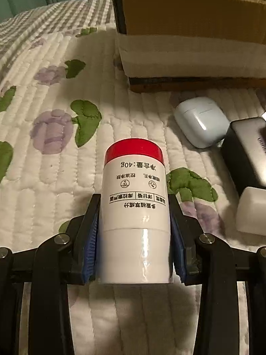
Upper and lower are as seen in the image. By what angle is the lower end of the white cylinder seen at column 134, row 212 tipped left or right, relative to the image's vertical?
left by 2°
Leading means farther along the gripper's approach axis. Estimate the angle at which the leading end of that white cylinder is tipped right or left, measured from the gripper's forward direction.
right by 2°
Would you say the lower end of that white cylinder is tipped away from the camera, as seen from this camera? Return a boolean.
false
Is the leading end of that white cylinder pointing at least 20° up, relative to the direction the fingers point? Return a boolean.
true
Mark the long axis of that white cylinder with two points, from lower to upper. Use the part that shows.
column 131, row 285 and column 136, row 138
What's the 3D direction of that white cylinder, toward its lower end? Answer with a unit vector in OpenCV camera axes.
x=-0.03, y=0.85, z=-0.52
